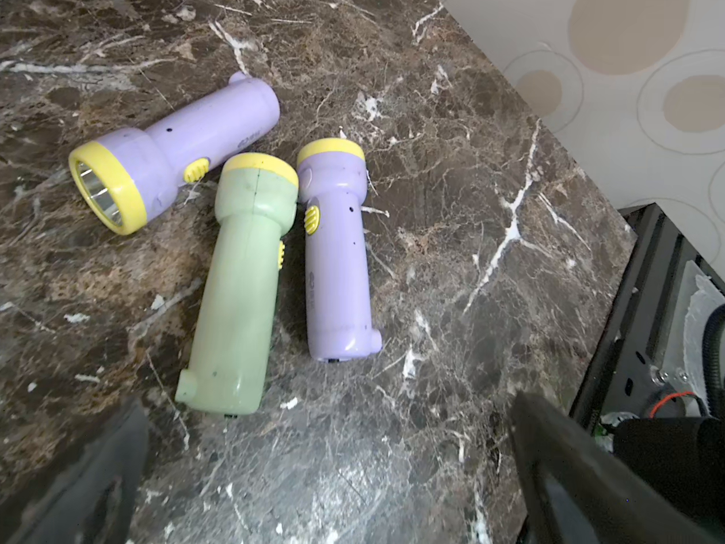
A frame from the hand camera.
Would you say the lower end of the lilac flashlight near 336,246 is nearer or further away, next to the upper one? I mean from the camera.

nearer

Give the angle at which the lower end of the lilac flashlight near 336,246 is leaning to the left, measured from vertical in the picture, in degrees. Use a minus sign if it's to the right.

-3

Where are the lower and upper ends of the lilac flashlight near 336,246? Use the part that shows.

343,360 and 329,138

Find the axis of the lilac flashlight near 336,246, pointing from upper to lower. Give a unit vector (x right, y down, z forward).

x=0.08, y=0.97, z=-0.21

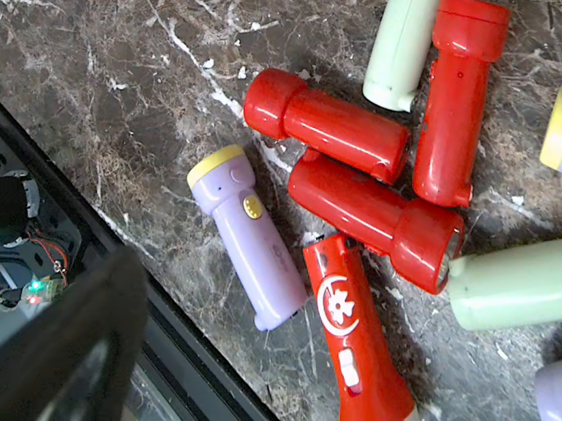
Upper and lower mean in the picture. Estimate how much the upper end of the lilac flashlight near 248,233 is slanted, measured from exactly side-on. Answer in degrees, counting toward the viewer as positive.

-1

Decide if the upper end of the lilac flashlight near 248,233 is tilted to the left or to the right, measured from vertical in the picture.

left

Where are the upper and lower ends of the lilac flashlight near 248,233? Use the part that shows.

211,155 and 289,318

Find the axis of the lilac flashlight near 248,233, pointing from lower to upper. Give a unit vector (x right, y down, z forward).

x=-0.51, y=-0.86, z=0.02

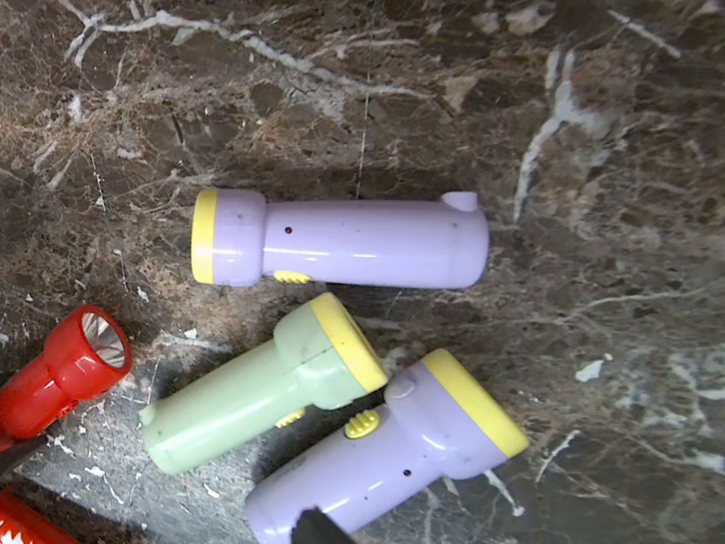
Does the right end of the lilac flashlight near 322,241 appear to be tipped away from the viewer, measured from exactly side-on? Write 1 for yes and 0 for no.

1

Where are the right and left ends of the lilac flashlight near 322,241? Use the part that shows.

488,247 and 191,237

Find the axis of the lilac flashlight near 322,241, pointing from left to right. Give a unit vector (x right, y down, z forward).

x=0.97, y=0.05, z=0.23

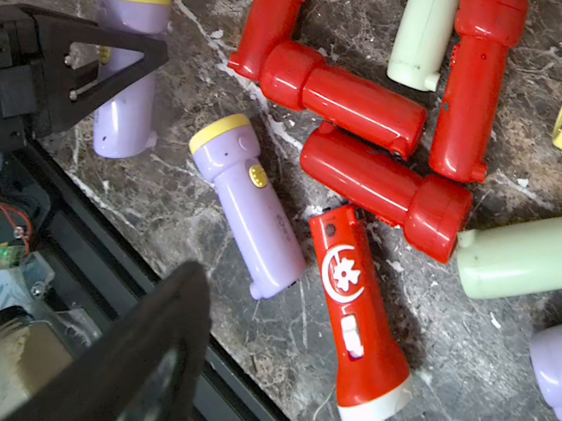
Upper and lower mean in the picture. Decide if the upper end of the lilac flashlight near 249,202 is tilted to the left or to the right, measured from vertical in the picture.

left

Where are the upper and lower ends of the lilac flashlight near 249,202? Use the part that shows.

215,121 and 285,288

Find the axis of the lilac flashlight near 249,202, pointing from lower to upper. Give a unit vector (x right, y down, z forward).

x=-0.45, y=-0.89, z=-0.01

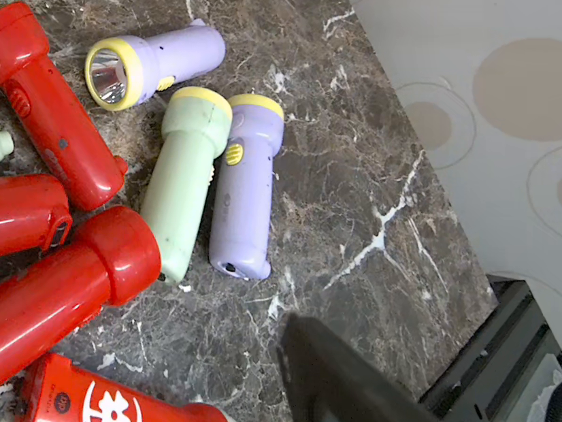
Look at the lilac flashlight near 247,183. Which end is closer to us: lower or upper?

lower

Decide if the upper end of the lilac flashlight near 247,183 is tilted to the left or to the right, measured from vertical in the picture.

right

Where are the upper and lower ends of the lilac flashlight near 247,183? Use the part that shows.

260,95 and 232,275

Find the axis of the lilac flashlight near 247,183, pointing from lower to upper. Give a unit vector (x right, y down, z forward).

x=0.15, y=-0.92, z=0.36

